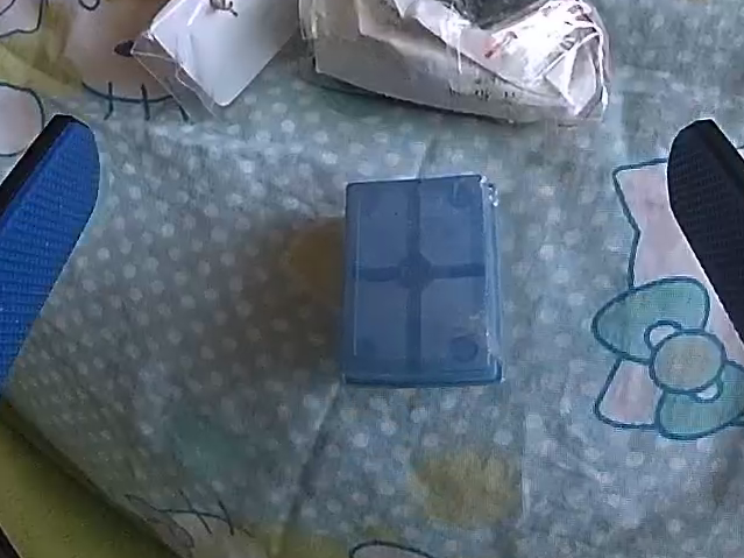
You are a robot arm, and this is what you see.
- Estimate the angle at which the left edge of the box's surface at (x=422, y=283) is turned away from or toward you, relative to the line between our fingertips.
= away by 12 degrees
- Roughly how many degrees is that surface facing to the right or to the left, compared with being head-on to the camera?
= left by 9 degrees
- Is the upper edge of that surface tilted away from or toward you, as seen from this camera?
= away
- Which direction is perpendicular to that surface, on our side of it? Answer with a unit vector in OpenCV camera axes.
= (-0.22, -0.20, -0.96)
